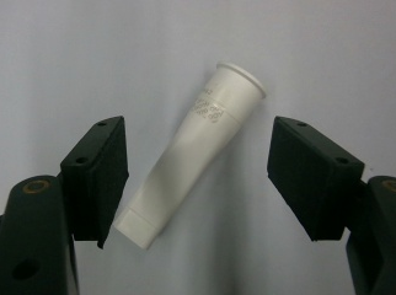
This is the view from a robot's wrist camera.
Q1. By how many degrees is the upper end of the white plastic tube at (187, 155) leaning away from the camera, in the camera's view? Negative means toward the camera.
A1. -7

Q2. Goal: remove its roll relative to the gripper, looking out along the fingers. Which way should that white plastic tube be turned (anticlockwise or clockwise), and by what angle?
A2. turn it anticlockwise by 35 degrees

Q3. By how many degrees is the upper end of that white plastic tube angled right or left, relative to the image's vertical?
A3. right by 35 degrees

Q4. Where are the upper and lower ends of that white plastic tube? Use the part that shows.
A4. (245, 71) and (129, 239)

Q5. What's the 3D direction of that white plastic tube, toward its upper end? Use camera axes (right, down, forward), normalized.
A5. (0.57, -0.82, -0.07)

